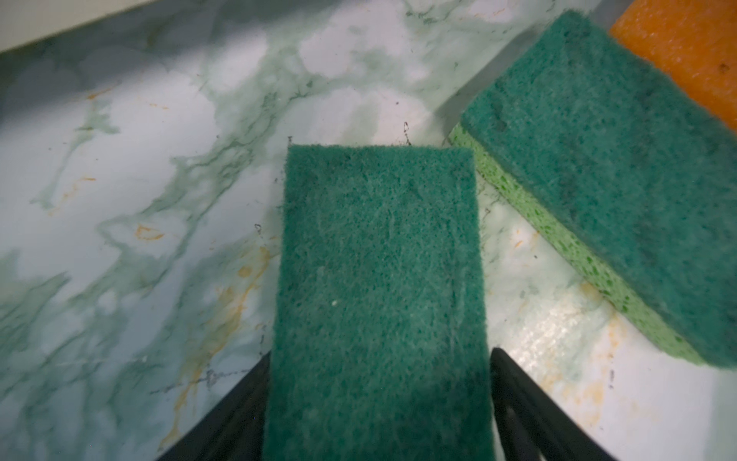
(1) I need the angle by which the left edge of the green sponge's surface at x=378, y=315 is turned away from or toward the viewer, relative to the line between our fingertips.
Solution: 0 degrees.
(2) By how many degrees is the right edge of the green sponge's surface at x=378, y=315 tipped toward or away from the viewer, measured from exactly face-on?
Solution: 0 degrees.
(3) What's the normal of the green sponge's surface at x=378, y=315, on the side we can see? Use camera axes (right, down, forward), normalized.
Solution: x=-0.04, y=-0.15, z=-0.99
